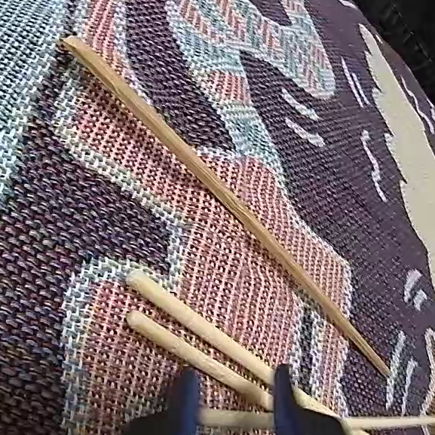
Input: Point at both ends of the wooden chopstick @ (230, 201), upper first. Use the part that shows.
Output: (67, 35) and (388, 374)
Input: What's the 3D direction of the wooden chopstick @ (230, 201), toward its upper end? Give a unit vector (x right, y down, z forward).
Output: [-0.66, -0.67, -0.35]
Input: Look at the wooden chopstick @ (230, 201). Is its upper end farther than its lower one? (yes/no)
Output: No.
